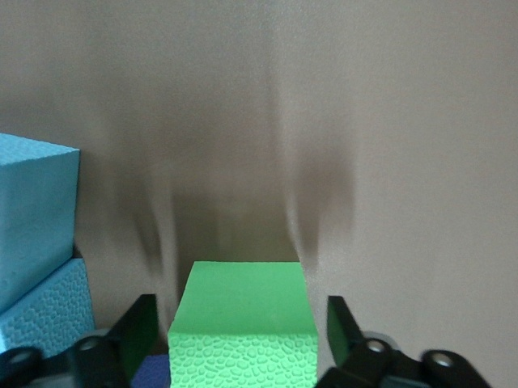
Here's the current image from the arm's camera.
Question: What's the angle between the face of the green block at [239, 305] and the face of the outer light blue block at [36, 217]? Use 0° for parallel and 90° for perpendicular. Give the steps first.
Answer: Normal (right, down, forward): x=0.03, y=-0.96, z=-0.29
Other normal: x=0.98, y=0.18, z=0.06
Result: 81 degrees

